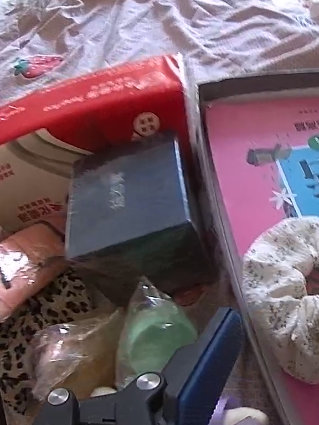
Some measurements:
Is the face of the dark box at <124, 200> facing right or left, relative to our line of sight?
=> Left
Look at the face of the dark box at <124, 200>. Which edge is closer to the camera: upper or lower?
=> Lower
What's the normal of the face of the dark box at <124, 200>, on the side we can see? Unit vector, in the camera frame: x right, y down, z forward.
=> x=-0.30, y=-0.57, z=-0.77
